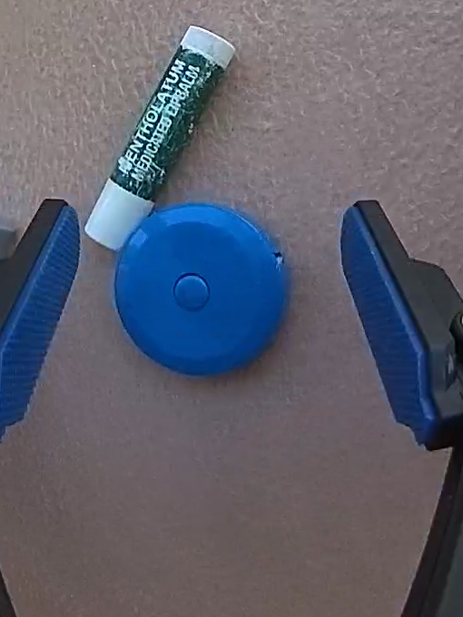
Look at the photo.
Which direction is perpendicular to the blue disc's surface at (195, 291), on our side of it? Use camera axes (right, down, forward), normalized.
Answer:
x=-0.19, y=0.23, z=-0.95
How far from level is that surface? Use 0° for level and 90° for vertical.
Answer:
8 deg.
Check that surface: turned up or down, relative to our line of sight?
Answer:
Down.
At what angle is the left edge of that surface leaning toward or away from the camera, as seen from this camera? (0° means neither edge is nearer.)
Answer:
Away by 15 deg.
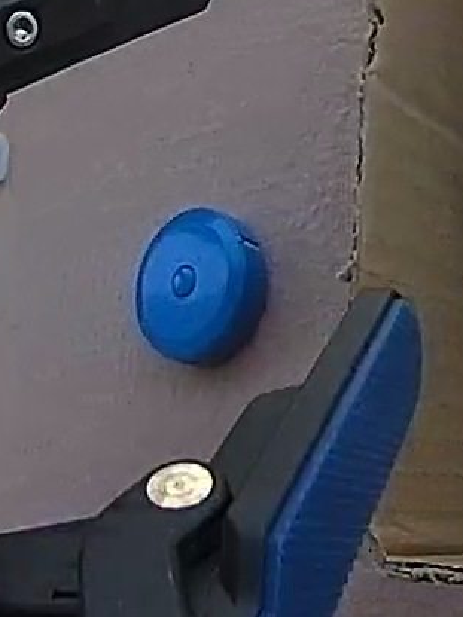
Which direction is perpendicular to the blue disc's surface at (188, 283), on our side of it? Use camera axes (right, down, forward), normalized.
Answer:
x=-0.65, y=-0.23, z=-0.73
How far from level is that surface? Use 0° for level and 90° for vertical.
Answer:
1 deg.
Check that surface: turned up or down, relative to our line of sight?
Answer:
Up.
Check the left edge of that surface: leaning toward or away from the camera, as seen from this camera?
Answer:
Away.
